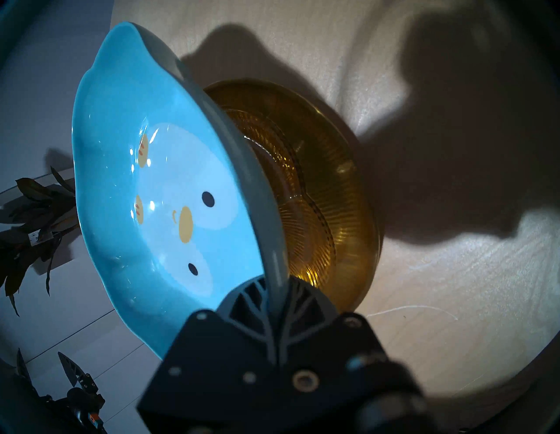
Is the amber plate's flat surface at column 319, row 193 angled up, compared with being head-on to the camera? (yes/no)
No
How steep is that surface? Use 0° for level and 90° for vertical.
2°
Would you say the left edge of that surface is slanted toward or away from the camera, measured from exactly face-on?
Away
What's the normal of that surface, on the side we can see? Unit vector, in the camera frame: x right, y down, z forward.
[-0.52, 0.33, -0.79]
